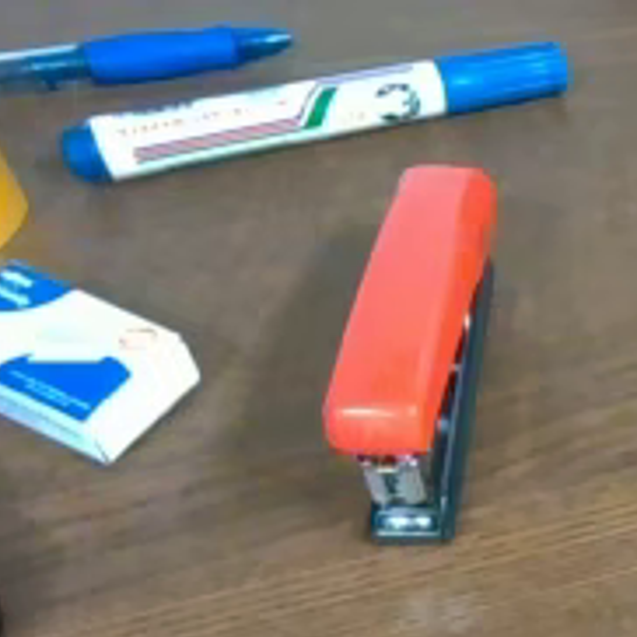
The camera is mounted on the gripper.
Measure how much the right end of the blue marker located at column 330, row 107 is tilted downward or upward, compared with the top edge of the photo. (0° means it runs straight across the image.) 11° upward
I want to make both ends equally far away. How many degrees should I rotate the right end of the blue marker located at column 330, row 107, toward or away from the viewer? turn it 6° toward the viewer
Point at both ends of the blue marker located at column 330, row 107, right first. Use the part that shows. column 568, row 61 and column 66, row 158
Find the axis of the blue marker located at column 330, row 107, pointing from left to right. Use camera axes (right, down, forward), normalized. x=0.95, y=-0.30, z=0.05
